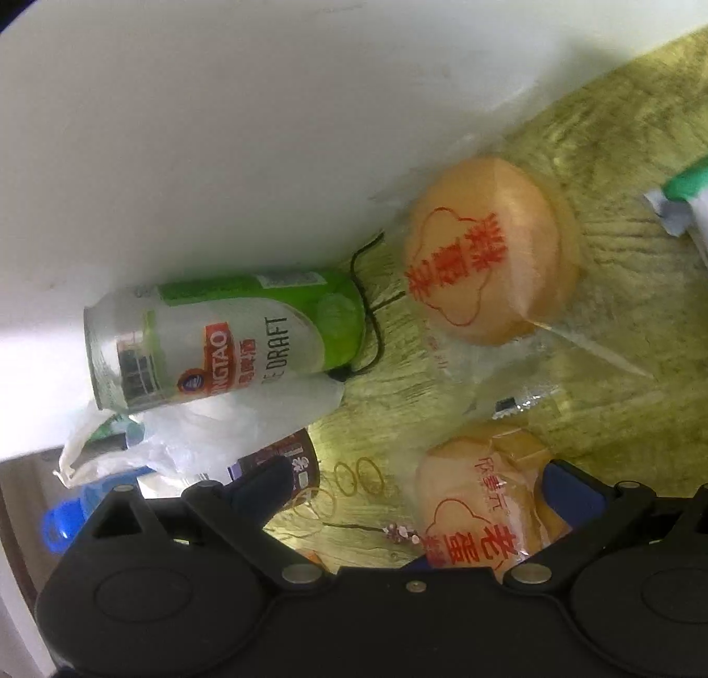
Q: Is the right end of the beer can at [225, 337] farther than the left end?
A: yep
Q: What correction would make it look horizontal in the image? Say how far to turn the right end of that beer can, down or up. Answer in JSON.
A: {"turn": "down", "degrees": 10}
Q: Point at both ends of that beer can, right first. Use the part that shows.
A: [365, 314] and [88, 364]
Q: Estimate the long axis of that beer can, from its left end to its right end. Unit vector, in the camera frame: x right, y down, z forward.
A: x=0.81, y=-0.15, z=0.57
